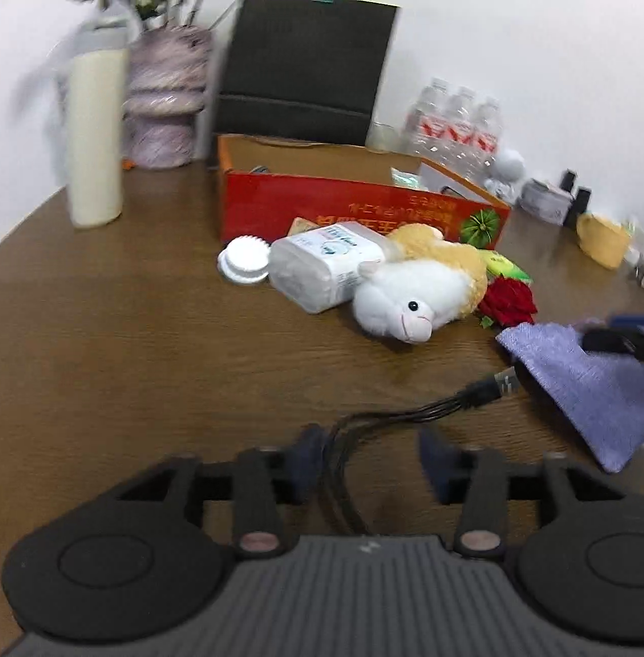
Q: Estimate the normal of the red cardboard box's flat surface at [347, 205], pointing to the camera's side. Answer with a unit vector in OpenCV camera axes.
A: (0.21, 0.65, -0.73)
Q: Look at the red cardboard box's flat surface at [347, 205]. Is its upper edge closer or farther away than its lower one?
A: closer
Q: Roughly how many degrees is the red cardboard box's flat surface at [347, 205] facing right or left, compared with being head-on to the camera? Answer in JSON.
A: {"direction": "right", "degrees": 16}
